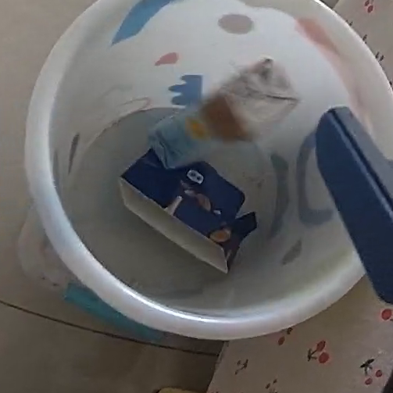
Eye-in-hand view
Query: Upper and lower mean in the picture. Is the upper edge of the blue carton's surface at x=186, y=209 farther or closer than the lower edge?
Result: farther
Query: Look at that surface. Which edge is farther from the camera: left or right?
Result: the right edge
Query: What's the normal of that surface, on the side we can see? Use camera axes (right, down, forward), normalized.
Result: x=0.34, y=-0.29, z=-0.89
